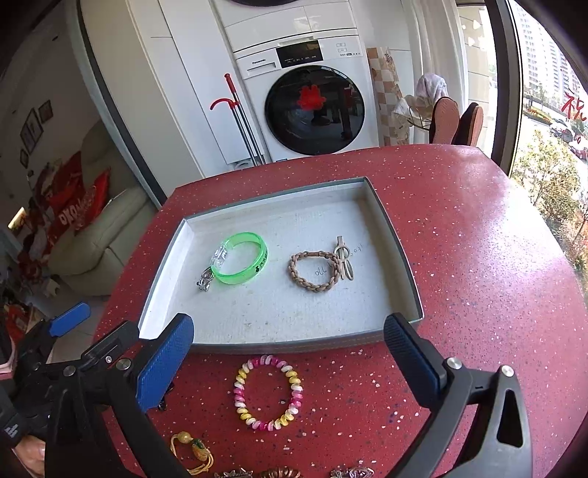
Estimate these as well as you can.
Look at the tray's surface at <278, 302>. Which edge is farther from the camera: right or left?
Left.
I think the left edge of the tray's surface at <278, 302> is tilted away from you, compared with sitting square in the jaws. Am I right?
Yes.
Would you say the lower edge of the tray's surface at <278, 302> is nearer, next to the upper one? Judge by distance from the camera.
Yes.
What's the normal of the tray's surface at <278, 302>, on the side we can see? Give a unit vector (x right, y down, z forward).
(-0.24, -0.68, -0.69)
